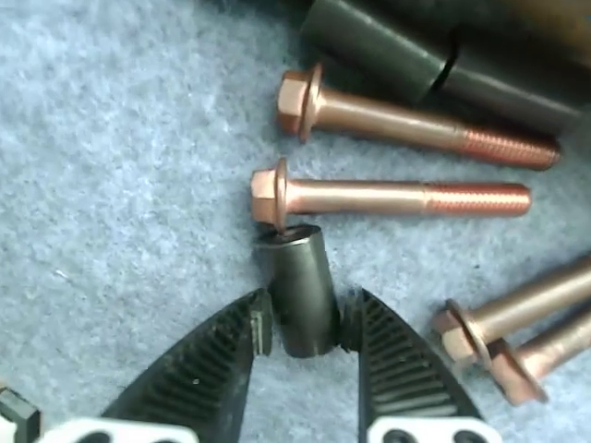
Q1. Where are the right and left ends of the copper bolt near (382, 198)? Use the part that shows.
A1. (531, 202) and (250, 193)

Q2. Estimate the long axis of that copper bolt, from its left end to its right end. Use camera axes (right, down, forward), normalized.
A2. x=1.00, y=0.03, z=0.03

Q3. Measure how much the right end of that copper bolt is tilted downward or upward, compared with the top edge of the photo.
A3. down by 2 deg

